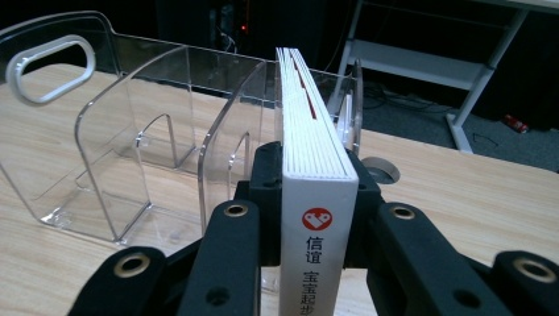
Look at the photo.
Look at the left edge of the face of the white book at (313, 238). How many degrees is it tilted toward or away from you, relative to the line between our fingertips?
Toward me by 2°.

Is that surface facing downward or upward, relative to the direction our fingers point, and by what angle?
Downward by 8°.

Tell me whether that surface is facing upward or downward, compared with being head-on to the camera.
Downward.

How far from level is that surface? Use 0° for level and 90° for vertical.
76°.

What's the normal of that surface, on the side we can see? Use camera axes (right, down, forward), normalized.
[0.03, 0.44, -0.90]

